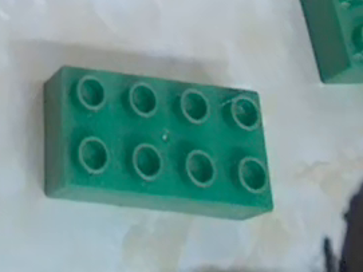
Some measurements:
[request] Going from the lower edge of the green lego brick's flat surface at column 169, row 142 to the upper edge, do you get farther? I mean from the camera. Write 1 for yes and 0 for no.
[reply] 1
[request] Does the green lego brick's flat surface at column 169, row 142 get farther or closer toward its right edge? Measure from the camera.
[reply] Farther.
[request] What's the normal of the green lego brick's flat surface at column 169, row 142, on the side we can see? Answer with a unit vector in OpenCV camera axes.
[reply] (0.37, -0.23, -0.90)
